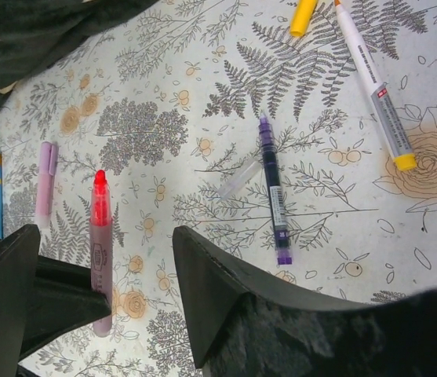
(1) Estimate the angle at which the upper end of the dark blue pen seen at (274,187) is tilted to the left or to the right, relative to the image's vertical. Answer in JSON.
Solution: {"direction": "left", "degrees": 8}
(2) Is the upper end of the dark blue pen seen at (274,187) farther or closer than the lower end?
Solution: farther
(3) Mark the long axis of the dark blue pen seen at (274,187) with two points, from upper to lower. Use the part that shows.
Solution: (262,112) and (285,264)
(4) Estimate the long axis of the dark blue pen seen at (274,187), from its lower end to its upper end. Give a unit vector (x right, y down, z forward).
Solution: x=-0.10, y=-0.97, z=0.24
